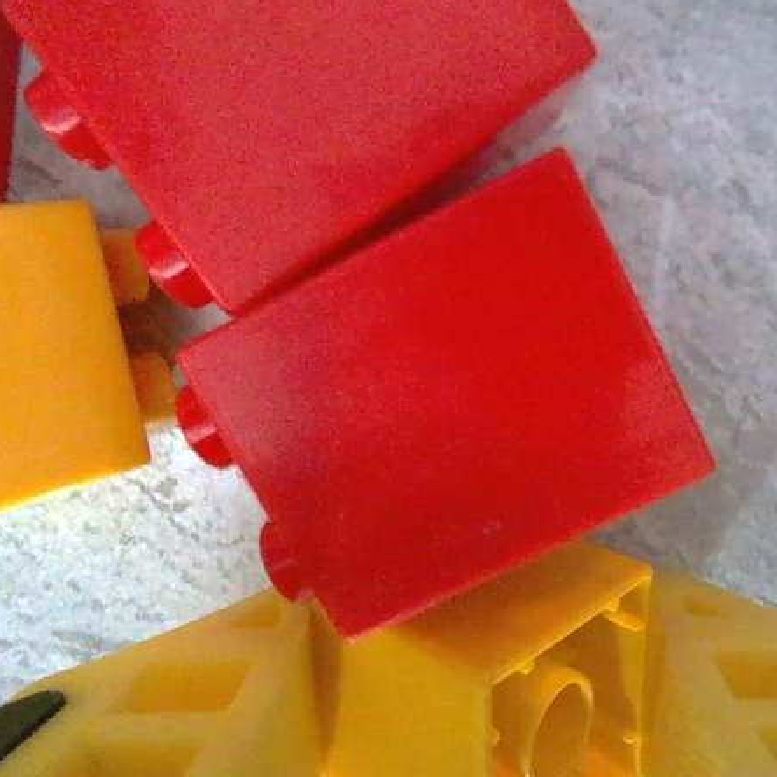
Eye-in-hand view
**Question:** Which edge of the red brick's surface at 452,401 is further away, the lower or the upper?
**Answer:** The lower edge

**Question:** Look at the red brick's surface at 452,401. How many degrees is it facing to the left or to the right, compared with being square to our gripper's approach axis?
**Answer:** 1° to the left

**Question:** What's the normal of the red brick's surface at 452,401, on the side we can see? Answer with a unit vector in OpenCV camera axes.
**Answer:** x=-0.13, y=0.18, z=-0.97

